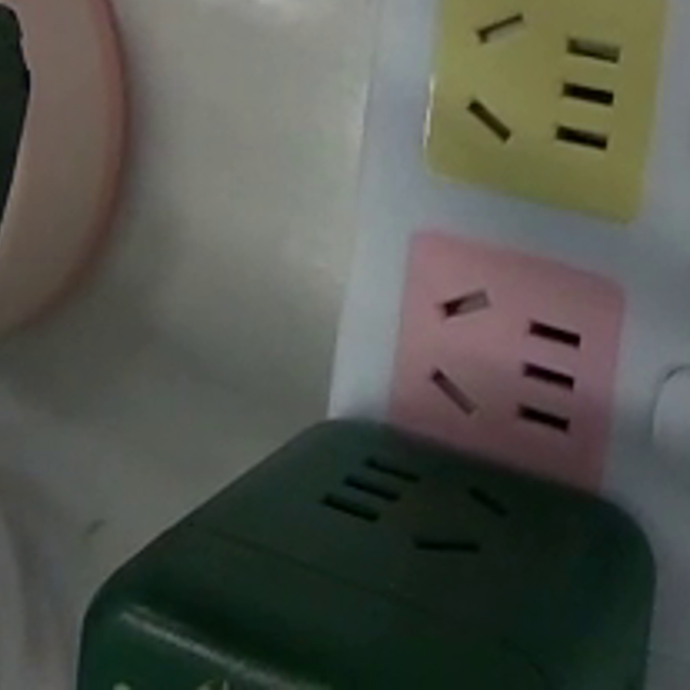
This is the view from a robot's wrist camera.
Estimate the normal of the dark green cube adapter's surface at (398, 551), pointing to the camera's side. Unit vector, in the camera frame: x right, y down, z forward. [0.09, -0.92, -0.37]
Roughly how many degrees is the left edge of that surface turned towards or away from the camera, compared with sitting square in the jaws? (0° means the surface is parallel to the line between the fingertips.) 6 deg towards
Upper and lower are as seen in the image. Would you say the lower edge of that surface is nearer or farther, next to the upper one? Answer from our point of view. nearer
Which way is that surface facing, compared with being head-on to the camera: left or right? right
